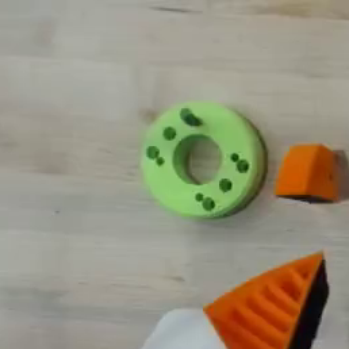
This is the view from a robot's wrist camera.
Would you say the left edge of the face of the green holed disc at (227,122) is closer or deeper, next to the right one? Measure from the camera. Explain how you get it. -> Normal (right, down, forward): (-0.48, -0.10, -0.87)
Result: Deeper
